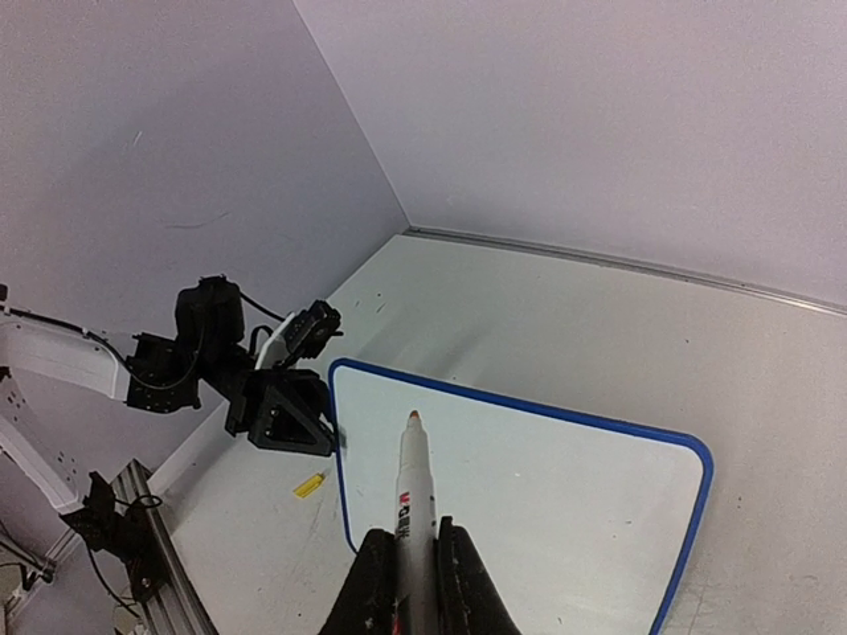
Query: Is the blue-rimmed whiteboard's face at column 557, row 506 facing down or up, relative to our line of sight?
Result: Down.
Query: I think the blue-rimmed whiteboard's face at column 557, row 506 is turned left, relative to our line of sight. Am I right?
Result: Yes.
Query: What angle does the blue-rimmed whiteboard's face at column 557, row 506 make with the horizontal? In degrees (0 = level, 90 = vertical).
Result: 56 deg.
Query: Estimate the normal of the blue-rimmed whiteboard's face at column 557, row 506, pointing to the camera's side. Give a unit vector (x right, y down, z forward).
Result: (-0.65, 0.17, -0.74)
